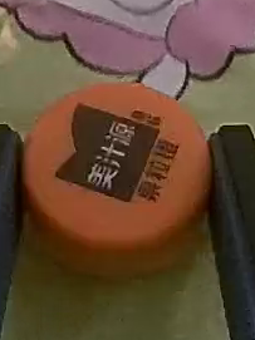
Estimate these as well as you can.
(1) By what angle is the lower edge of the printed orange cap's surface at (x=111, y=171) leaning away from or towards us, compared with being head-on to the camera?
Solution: 26 deg towards us
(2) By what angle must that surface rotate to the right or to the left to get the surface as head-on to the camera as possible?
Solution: turn it 1 deg to the right
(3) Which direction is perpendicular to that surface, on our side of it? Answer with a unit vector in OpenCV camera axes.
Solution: x=0.00, y=-0.43, z=-0.90
